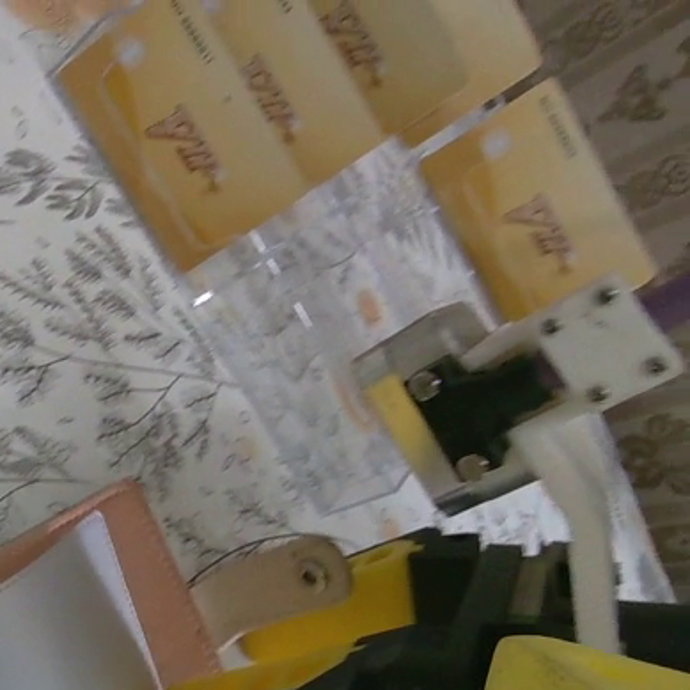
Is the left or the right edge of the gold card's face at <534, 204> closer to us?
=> left
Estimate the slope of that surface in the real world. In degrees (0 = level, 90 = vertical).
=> 54°
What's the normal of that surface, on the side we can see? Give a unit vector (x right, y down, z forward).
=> x=0.19, y=0.09, z=-0.98
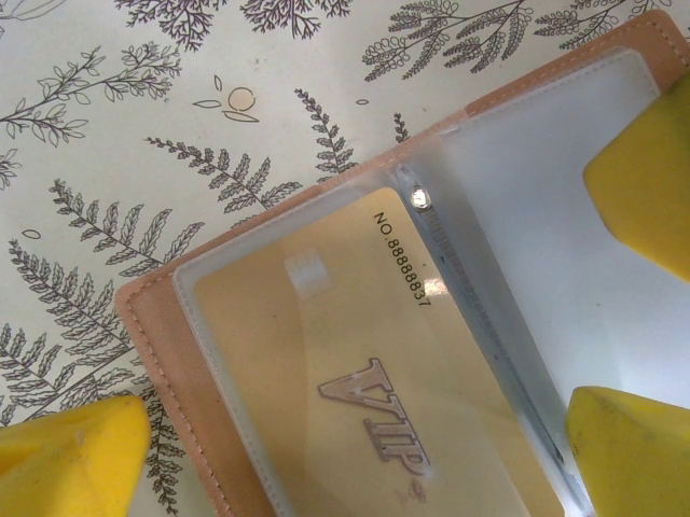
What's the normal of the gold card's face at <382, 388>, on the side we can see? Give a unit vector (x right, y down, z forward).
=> x=-0.06, y=-0.09, z=-0.99
